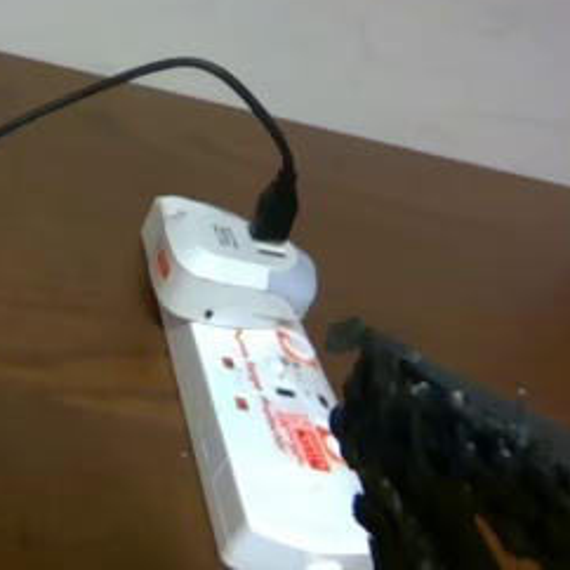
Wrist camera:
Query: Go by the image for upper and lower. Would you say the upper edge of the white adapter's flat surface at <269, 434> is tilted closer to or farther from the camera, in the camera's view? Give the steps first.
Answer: Normal (right, down, forward): x=0.38, y=-0.75, z=-0.54
Result: Farther
